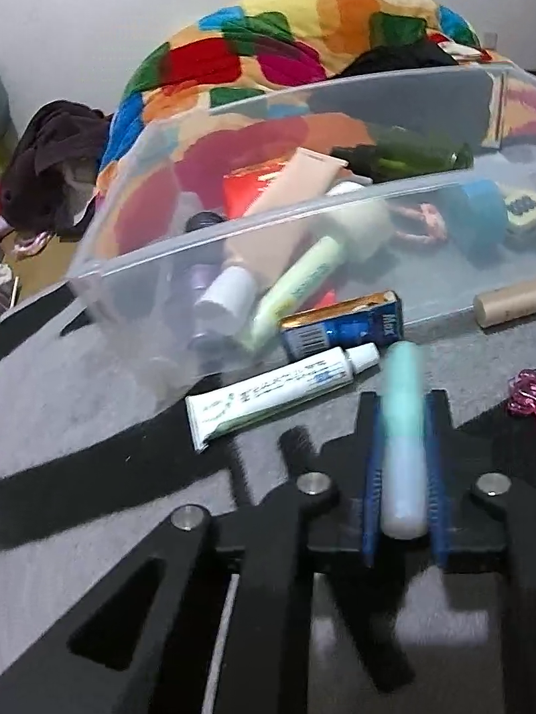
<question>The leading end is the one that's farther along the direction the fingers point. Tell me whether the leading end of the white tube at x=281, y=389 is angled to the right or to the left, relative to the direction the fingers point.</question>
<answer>right</answer>
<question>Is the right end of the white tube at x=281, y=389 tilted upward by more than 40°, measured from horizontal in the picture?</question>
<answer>no</answer>
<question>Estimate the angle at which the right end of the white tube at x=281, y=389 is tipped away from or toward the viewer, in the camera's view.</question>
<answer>toward by 6°</answer>
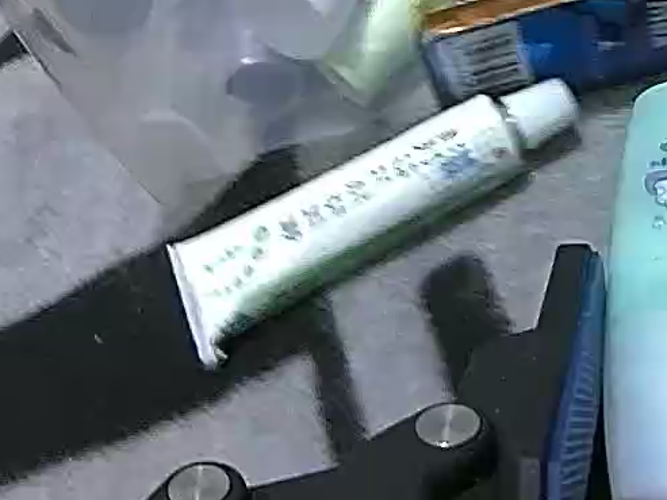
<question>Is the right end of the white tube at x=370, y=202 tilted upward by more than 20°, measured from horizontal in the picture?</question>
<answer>yes</answer>
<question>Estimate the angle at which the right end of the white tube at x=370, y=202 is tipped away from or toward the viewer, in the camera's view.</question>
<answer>toward by 8°</answer>
